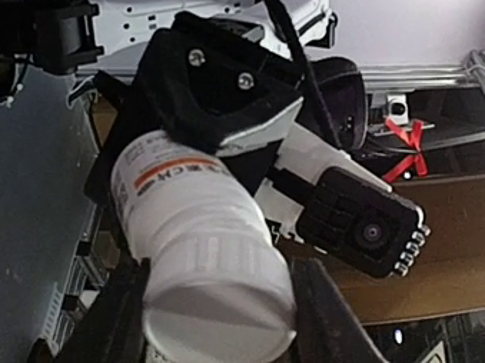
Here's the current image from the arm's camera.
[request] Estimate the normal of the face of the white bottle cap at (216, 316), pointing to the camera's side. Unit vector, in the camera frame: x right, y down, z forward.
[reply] (-0.01, 0.44, -0.90)
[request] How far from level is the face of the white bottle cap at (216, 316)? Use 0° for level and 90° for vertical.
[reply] 88°
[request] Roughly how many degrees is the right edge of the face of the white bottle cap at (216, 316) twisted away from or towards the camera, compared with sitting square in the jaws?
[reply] towards by 3°
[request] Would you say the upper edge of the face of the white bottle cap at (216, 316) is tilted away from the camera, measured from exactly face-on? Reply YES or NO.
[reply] NO
